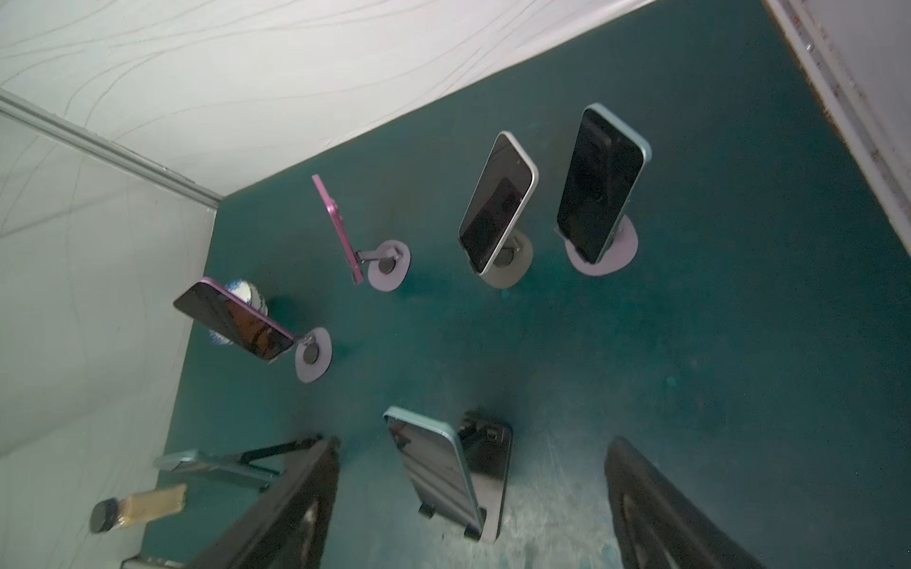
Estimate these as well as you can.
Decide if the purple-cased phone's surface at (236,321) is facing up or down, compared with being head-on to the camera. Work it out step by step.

Normal (right, down, forward): x=0.13, y=0.60, z=-0.79
Result: Down

